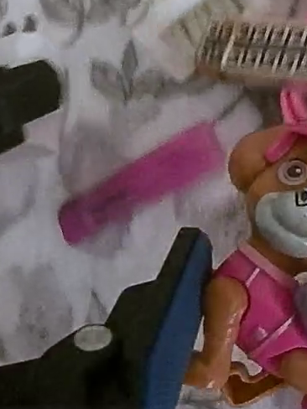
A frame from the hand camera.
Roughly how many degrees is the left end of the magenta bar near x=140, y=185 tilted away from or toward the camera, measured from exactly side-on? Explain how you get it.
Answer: Ends: left x=60, y=232; right x=222, y=138
Axis, right to left (right, down, forward): x=-0.78, y=0.43, z=0.46
Result: Away from the camera by 28°
